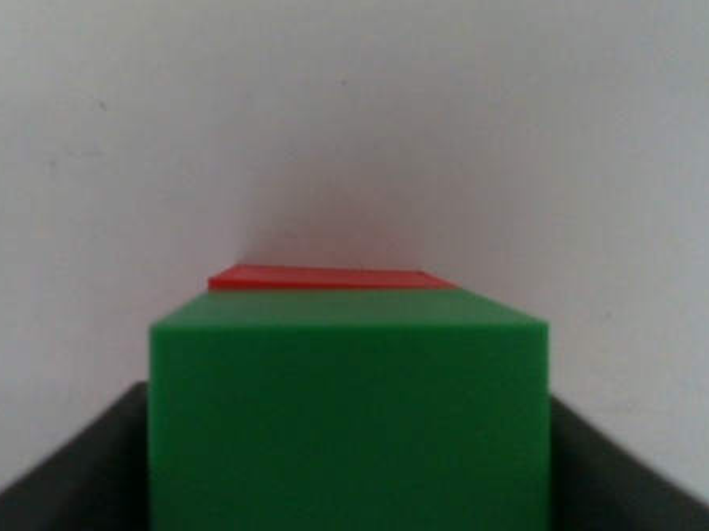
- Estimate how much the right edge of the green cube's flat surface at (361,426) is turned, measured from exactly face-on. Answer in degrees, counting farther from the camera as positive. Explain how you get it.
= Normal (right, down, forward): (0.11, 0.01, -0.99)
Result: 7
